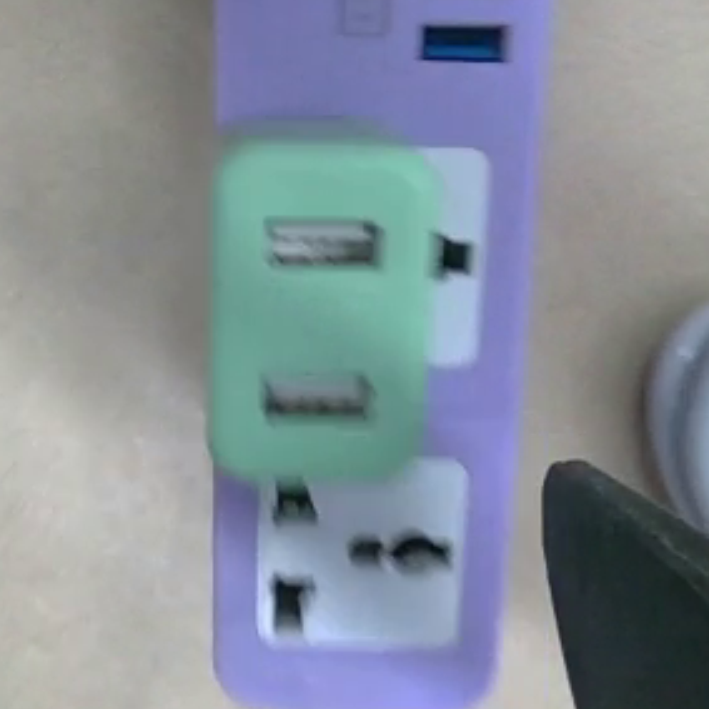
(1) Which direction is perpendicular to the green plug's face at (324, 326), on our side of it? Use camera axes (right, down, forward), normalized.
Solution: x=0.09, y=0.28, z=-0.96
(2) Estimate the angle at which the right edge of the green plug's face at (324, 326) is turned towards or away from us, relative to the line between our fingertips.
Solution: Away from us by 1°
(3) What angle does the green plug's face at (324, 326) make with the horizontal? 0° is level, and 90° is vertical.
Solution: 4°
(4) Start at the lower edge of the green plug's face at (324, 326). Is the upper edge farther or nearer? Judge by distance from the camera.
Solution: Nearer
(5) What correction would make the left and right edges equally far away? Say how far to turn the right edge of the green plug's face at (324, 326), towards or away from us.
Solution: Turn it towards us by 4°
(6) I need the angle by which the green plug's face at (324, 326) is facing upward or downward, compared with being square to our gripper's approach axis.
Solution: Upward by 34°
